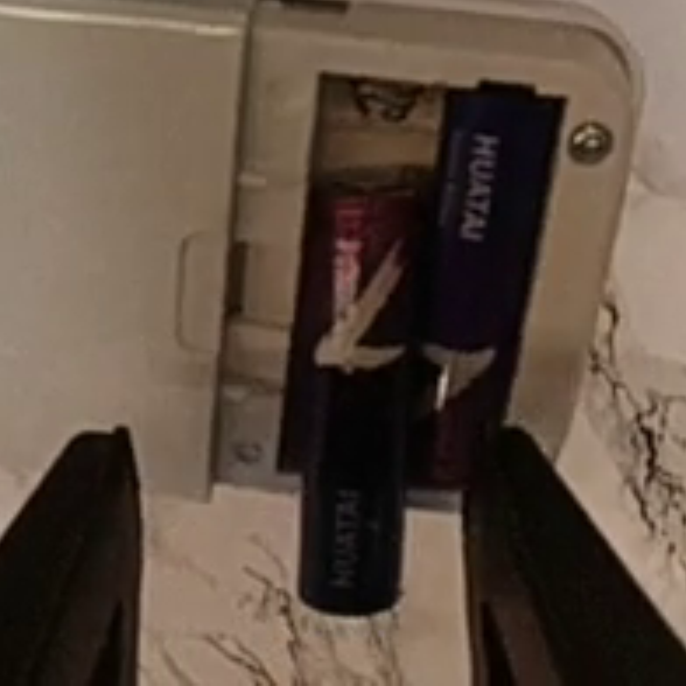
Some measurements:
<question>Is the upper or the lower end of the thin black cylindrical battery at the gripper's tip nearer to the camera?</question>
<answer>the upper end</answer>
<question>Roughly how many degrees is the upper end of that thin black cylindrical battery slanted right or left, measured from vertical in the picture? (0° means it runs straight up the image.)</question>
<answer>right by 4°</answer>
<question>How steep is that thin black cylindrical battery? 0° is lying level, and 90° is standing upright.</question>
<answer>12°</answer>
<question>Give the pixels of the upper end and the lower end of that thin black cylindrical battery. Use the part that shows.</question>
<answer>374,175 and 343,614</answer>
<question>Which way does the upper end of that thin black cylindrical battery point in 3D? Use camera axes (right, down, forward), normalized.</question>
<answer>(0.06, -0.96, -0.26)</answer>
